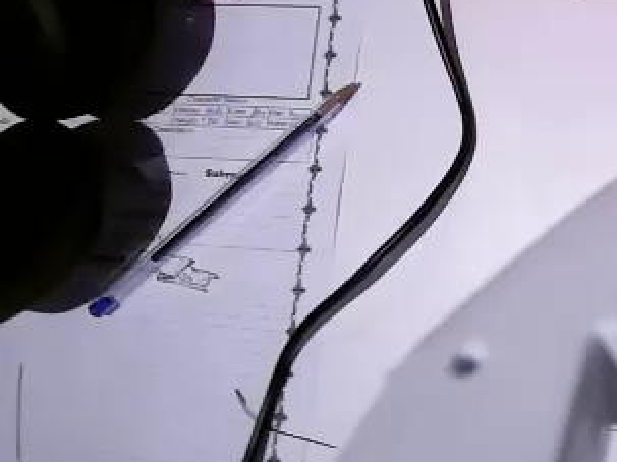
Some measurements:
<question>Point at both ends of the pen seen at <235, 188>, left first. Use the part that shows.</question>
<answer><91, 314> and <358, 83></answer>
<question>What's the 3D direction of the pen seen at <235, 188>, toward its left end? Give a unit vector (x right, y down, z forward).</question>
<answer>[-0.66, 0.62, 0.43]</answer>
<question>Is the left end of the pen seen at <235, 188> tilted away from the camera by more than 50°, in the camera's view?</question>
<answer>no</answer>
